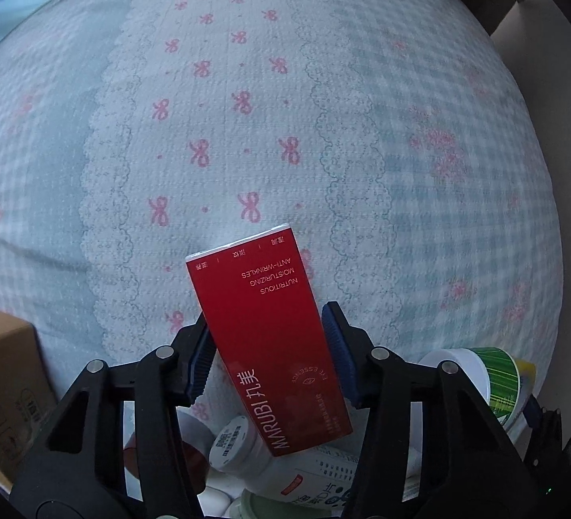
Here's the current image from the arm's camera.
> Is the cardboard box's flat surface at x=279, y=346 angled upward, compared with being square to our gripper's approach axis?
Yes
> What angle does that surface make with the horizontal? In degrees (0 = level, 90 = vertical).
3°
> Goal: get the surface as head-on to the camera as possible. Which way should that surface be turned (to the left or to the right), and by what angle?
Turn it to the left by 5°
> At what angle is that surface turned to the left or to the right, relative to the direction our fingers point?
To the right by 2°
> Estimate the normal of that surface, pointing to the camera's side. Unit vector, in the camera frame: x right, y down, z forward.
[0.10, 0.00, -1.00]
